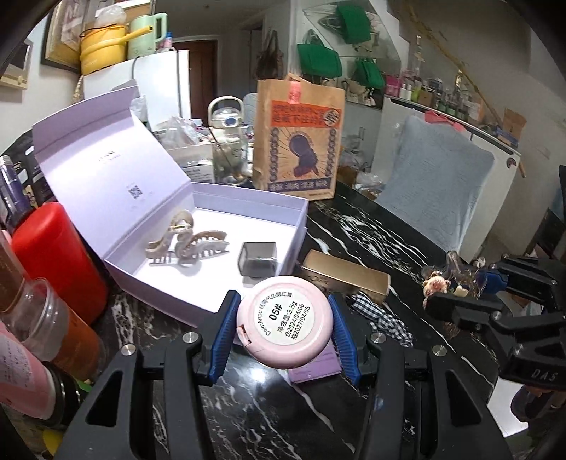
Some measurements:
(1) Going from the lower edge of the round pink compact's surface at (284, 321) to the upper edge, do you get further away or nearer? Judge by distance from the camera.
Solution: Further away.
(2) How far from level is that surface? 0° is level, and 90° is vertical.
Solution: 11°.
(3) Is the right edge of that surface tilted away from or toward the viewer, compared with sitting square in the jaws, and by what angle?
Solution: Away by 1°.
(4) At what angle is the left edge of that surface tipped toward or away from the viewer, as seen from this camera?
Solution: Toward by 2°.
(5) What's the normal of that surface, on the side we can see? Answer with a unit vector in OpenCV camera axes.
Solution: x=0.03, y=-0.64, z=-0.77
